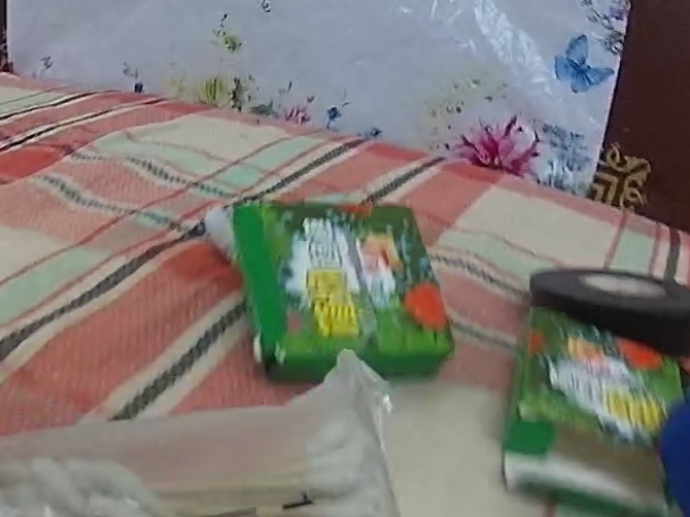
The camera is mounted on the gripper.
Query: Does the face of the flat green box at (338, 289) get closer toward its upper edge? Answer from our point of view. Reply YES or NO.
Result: NO
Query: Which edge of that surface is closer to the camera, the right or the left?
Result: the left edge
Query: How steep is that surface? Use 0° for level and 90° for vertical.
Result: 29°
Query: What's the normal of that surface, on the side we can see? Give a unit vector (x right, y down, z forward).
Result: [0.30, -0.58, -0.76]
